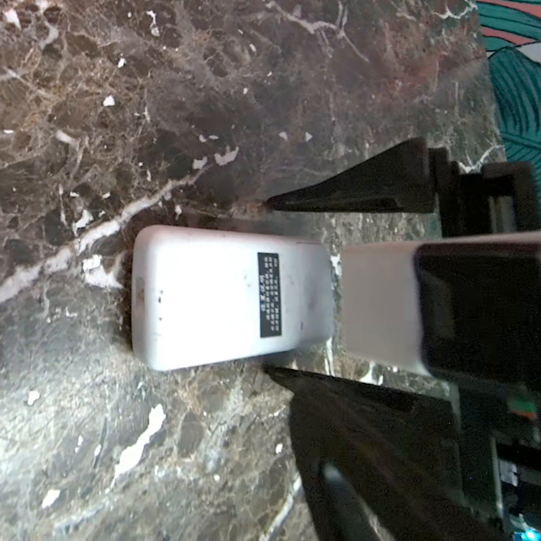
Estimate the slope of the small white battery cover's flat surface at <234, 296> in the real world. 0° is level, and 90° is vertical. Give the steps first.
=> Normal (right, down, forward): [0.83, 0.03, -0.56]
Up: [0.83, 0.02, -0.56]
Result: 0°
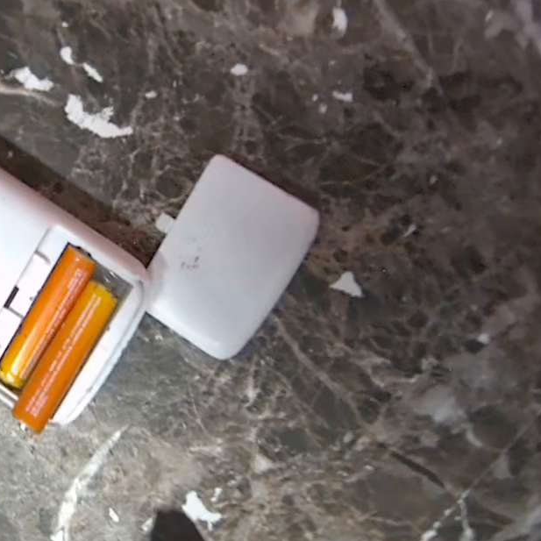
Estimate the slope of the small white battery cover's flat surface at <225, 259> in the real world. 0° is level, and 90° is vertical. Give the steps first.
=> Normal (right, down, forward): [0.14, 0.16, -0.98]
Up: [0.22, 0.19, -0.96]
Result: 5°
